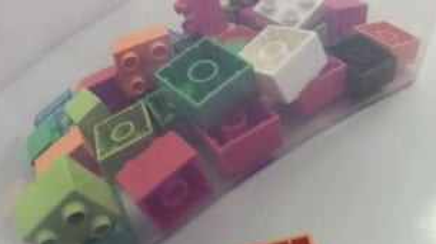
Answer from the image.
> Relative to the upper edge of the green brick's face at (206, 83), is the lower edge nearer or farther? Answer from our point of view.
Farther
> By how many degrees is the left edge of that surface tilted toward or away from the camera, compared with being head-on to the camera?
Toward by 33°
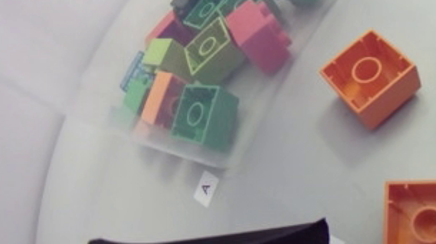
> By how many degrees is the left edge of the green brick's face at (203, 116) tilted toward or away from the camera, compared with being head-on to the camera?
Toward by 37°
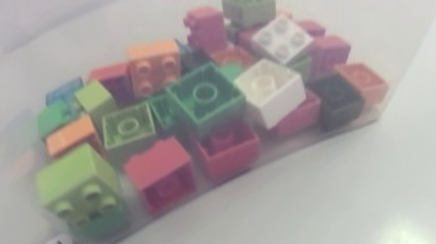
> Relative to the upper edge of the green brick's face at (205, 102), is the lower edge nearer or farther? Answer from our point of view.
Farther
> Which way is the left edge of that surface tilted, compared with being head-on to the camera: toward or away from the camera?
Toward
